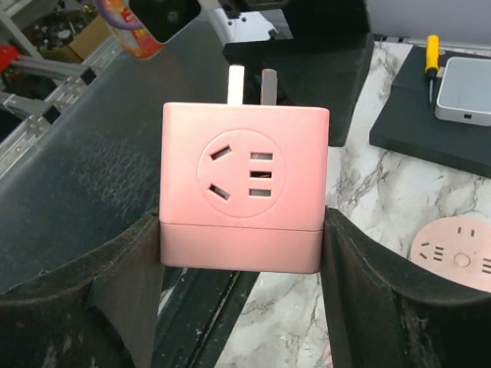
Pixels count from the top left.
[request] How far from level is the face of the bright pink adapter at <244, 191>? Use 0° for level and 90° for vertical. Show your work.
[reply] Normal (right, down, forward): [-0.07, 0.09, -0.99]
Up: [-0.27, -0.55, -0.79]
Result: 41°
